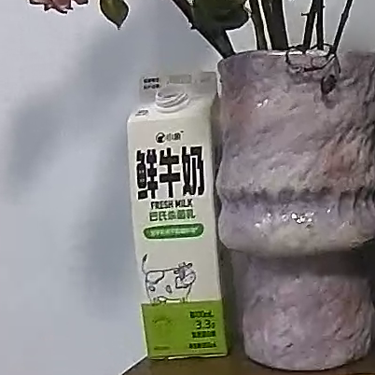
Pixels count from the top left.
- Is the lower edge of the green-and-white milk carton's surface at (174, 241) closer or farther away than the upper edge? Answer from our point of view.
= Farther away.
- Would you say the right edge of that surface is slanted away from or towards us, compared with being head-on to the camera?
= Towards.
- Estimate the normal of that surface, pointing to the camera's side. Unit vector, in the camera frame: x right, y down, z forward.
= (-0.25, 0.09, -0.97)
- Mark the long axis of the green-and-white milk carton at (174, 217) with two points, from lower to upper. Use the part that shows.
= (191, 358) and (166, 75)
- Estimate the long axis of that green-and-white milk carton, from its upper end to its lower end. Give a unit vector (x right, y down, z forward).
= (0.09, 0.99, 0.06)
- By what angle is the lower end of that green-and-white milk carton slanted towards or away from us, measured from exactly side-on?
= Away by 6°.
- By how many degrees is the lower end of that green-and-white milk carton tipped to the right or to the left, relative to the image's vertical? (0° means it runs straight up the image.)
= Right by 5°.
